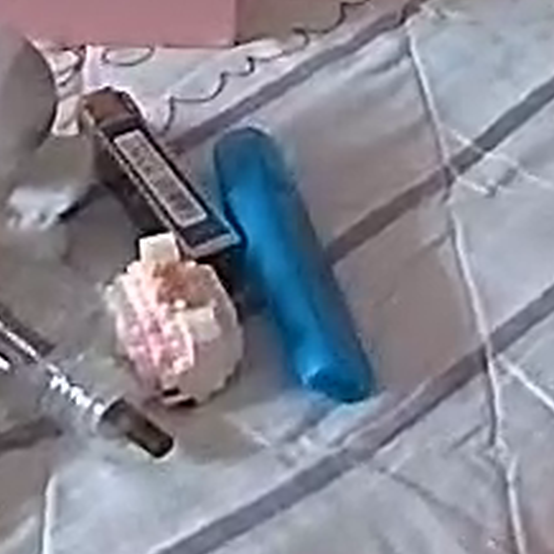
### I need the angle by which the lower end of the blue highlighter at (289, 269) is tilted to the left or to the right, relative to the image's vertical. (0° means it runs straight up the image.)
23 deg to the right

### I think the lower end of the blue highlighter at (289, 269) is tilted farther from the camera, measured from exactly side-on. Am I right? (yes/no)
no

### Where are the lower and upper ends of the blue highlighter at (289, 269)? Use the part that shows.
(349, 406) and (230, 131)

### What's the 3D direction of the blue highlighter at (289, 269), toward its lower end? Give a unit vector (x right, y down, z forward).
[0.29, 0.71, -0.64]

